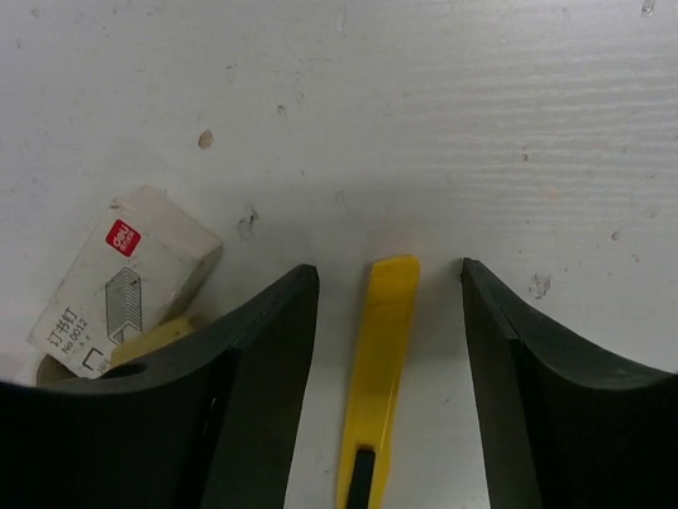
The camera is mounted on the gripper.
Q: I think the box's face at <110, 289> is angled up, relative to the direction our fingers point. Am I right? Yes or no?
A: Yes
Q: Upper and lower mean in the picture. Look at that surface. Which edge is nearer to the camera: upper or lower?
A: The upper edge
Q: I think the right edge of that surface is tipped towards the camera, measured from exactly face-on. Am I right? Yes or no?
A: Yes
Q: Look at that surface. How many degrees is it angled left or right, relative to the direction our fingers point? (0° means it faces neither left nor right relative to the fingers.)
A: 3 degrees left
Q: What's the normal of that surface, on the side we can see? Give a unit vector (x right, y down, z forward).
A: [-0.17, 0.31, -0.93]
